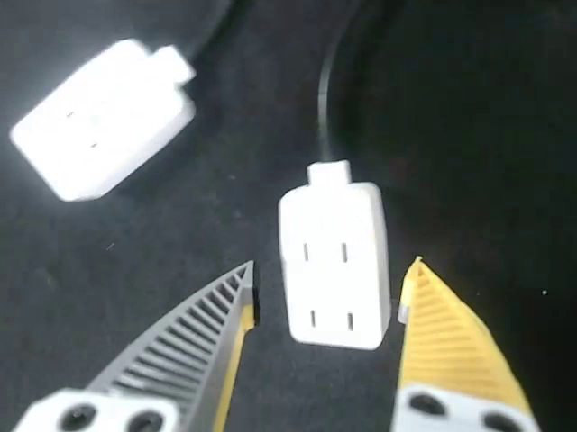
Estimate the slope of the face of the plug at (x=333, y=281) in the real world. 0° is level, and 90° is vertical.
7 degrees

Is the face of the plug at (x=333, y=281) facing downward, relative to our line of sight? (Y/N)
Y

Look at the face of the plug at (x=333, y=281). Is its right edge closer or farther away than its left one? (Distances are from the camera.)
Closer

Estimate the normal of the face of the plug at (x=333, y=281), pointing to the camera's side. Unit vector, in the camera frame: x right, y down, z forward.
[-0.26, 0.20, -0.95]

